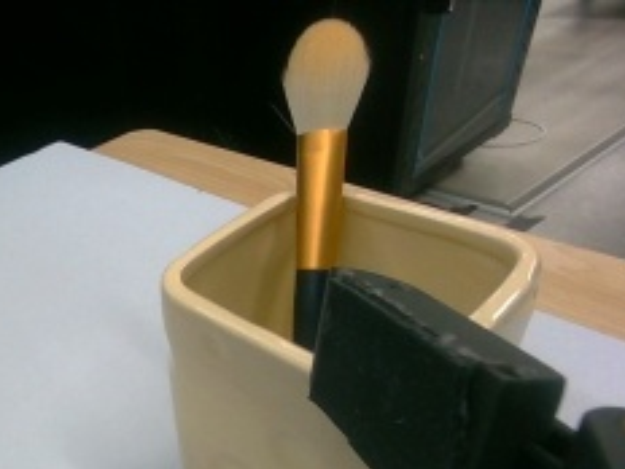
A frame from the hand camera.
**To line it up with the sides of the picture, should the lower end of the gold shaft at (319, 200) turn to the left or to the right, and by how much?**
Turn it to the right by 1°.

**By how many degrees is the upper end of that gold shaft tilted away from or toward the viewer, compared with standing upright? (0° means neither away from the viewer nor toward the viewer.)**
Away from the viewer by 35°.

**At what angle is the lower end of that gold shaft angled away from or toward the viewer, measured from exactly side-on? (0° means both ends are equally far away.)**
Toward the viewer by 7°.

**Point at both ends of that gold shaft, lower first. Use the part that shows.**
(318, 268) and (320, 130)

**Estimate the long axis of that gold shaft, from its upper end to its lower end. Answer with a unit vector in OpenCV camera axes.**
x=0.01, y=1.00, z=-0.06

